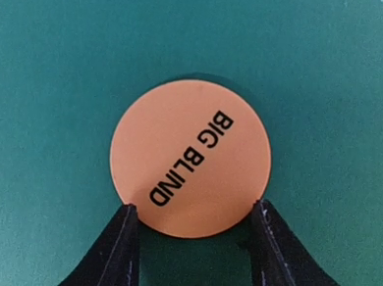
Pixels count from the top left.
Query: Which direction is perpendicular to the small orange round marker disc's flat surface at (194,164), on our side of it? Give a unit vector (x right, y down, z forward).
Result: [-0.01, 0.03, -1.00]
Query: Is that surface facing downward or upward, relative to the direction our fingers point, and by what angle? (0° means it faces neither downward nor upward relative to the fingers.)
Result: Up by 40 degrees.
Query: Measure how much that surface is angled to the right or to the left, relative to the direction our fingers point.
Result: Left by 1 degree.
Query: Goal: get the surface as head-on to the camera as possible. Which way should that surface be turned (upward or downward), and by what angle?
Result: Turn it up by 5 degrees.
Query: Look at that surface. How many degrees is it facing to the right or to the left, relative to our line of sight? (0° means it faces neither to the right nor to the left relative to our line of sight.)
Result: 0 degrees.
